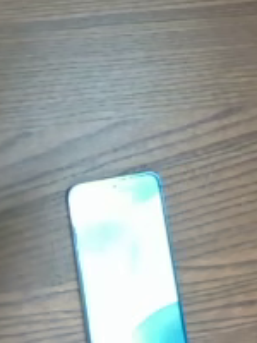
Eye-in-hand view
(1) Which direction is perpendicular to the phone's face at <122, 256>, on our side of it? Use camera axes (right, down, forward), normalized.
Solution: (0.20, 0.00, -0.98)
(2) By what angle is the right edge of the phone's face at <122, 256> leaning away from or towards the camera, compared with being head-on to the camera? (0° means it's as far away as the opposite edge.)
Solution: 11 degrees away from the camera
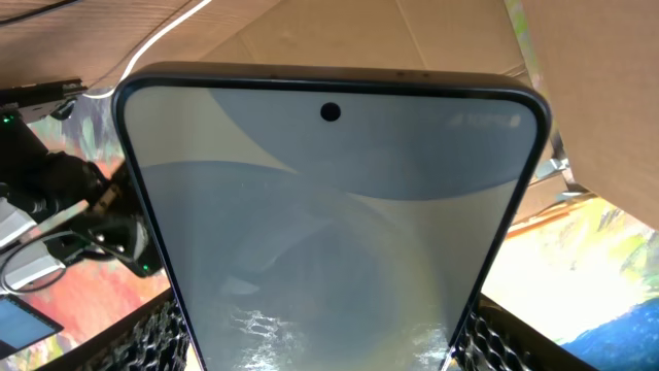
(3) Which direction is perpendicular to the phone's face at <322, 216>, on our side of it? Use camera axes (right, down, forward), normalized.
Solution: (-0.02, 0.52, -0.86)
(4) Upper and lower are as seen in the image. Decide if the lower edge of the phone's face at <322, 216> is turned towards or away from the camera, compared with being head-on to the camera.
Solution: away from the camera
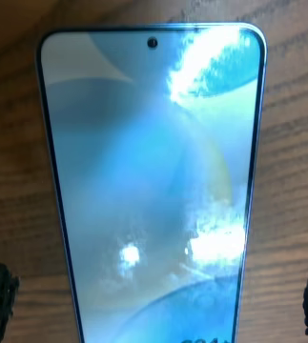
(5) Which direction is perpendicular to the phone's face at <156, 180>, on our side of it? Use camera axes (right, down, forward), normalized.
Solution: (0.04, 0.38, -0.92)
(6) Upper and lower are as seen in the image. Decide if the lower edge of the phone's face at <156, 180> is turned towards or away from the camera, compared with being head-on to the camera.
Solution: away from the camera
